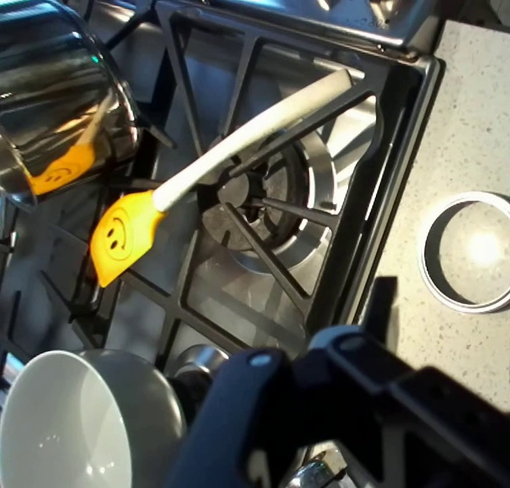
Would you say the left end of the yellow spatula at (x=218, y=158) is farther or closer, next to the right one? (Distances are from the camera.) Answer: Farther.
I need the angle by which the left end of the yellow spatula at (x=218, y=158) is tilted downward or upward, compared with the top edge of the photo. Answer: Downward by 35°.
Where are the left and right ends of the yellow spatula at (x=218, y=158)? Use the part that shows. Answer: (x=73, y=261) and (x=344, y=67)
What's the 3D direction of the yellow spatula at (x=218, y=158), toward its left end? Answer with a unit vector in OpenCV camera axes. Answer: (-0.68, 0.45, 0.58)
